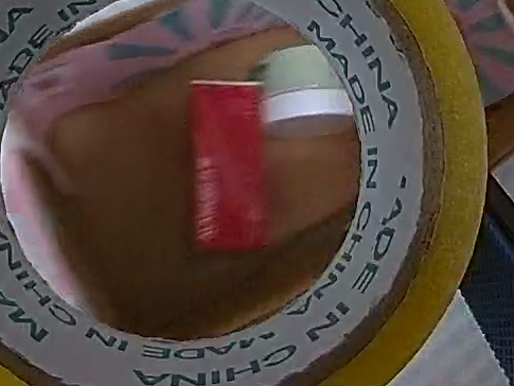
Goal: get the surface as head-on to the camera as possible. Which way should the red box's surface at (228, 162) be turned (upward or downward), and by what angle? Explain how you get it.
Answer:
Normal (right, down, forward): [0.27, -0.18, -0.95]
Result: turn it downward by 13 deg
